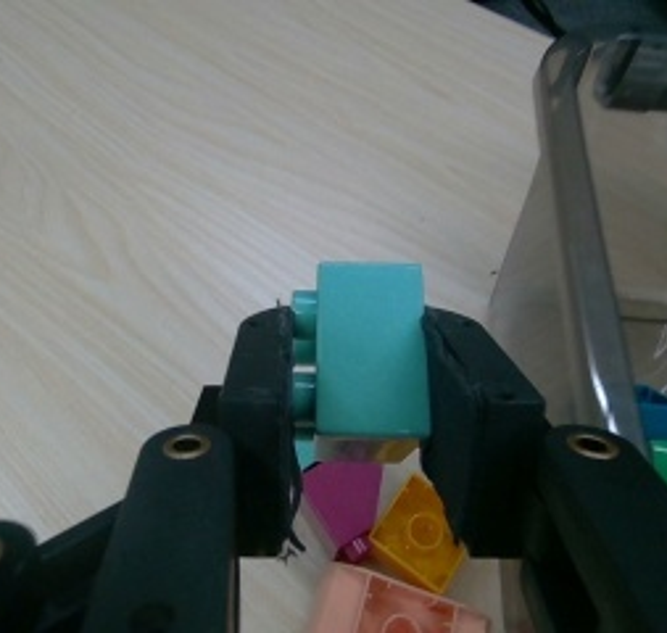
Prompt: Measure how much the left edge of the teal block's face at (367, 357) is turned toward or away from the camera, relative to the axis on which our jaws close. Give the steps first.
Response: Normal (right, down, forward): [0.06, -0.48, -0.88]
Line between the fingertips: [1.00, 0.01, 0.06]
Result: 0°

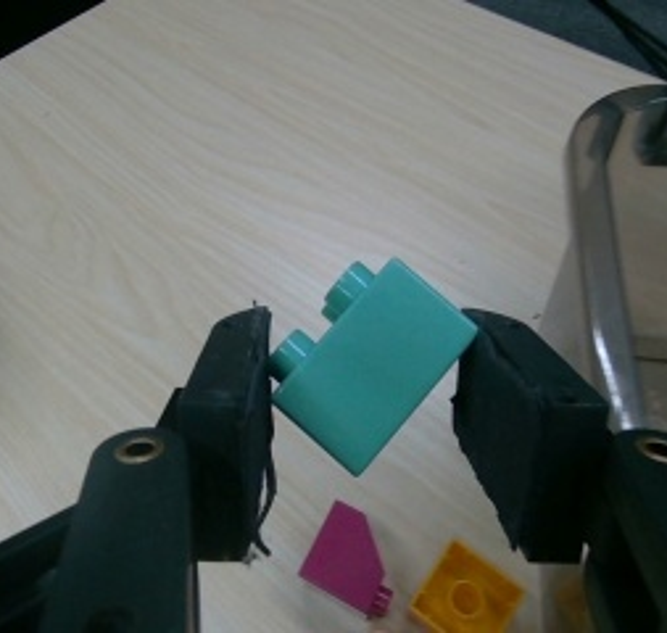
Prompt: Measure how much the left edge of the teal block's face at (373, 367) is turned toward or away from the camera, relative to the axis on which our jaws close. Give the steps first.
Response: Normal (right, down, forward): [-0.03, -0.14, -0.99]
Line between the fingertips: [1.00, 0.01, 0.04]
Result: 4° away from the camera

